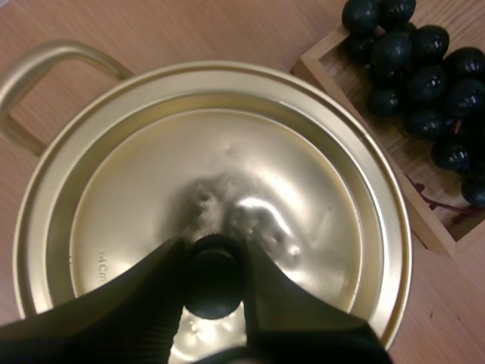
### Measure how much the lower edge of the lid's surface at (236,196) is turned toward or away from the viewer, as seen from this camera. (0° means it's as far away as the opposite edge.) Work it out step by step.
Normal (right, down, forward): [0.02, 0.09, -1.00]
Result: 8° away

